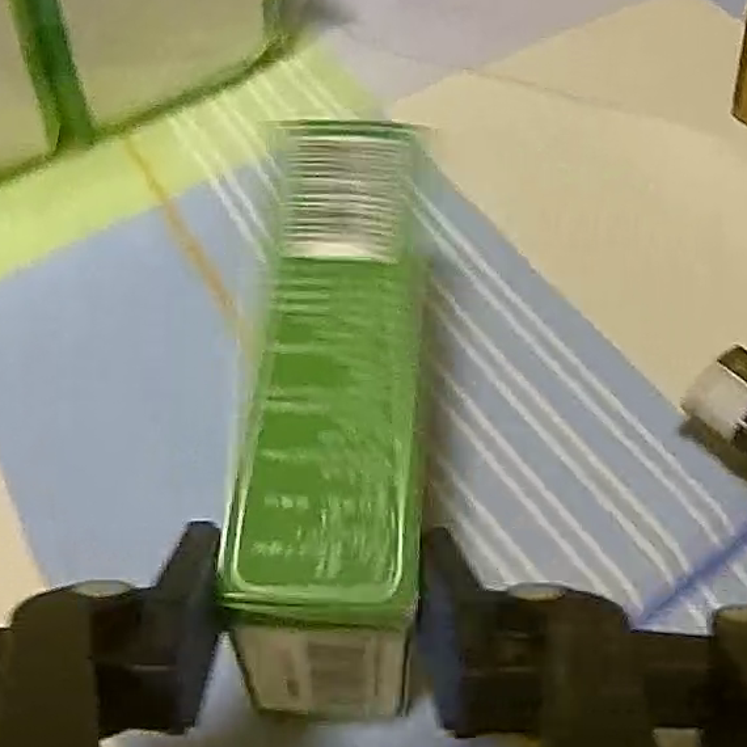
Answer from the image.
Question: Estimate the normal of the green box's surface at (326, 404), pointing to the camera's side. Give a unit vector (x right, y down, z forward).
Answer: x=0.00, y=-0.63, z=-0.78

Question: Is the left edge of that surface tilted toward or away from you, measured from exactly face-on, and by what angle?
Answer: 2 degrees away from me

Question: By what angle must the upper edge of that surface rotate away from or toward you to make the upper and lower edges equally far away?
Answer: turn it 37 degrees toward me

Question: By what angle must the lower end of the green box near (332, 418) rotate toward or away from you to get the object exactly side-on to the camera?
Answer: turn it 39 degrees away from me

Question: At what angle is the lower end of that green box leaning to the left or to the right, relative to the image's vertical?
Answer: 5 degrees to the left

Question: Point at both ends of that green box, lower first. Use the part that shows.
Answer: (308, 714) and (356, 120)

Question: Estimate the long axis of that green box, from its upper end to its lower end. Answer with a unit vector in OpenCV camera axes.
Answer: x=-0.04, y=0.79, z=-0.62

